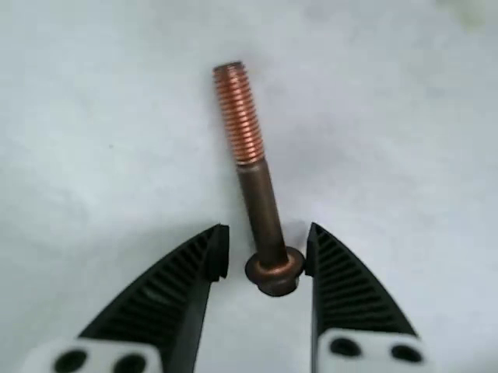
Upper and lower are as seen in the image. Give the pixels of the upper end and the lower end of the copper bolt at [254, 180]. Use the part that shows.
[227, 63] and [281, 296]
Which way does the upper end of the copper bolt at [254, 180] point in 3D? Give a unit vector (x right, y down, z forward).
(-0.22, -0.91, -0.34)
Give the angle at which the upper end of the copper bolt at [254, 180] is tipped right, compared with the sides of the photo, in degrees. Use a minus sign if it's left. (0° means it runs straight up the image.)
-13
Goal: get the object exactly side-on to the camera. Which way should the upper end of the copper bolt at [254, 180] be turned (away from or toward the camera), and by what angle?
turn it away from the camera by 22 deg
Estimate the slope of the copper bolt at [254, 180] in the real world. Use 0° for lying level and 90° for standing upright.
5 deg
